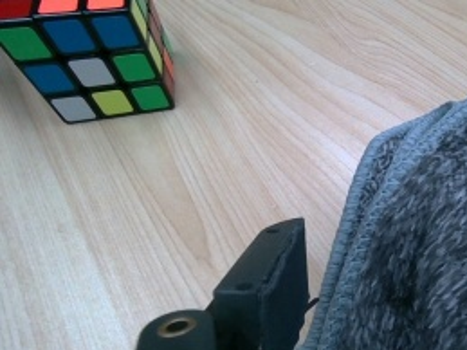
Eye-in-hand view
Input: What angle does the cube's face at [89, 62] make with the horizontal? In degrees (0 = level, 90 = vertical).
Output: 87 degrees.
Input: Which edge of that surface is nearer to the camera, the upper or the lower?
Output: Upper.
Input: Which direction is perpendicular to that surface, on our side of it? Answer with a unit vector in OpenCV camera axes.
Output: [0.06, 0.72, -0.69]
